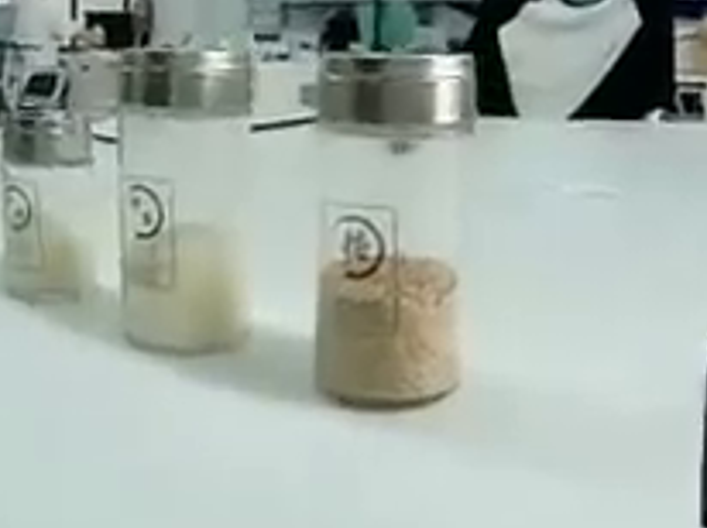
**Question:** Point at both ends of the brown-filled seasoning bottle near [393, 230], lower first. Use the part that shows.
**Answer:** [388, 407] and [394, 53]

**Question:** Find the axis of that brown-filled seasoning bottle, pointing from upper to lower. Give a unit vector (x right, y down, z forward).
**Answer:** [0.00, 0.95, 0.31]

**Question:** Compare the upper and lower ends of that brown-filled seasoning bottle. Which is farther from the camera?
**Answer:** The lower end.

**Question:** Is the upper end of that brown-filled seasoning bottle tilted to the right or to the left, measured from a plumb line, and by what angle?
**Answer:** 1° to the left.

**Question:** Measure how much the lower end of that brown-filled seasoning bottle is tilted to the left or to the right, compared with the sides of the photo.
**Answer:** 1° to the left.

